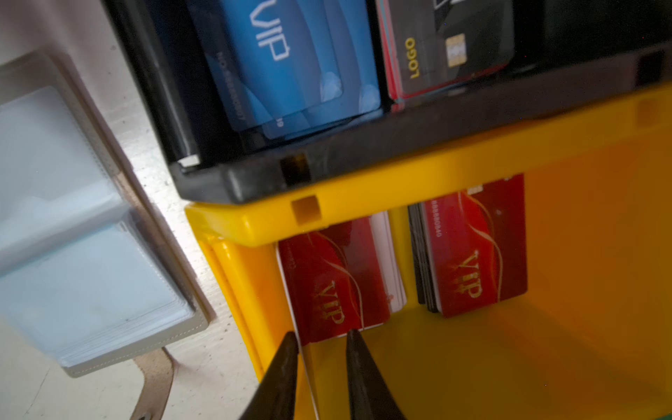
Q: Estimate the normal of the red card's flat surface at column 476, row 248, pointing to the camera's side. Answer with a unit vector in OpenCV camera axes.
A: x=0.12, y=0.28, z=-0.95
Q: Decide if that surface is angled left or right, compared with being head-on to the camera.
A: right
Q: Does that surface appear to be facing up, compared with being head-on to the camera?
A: no
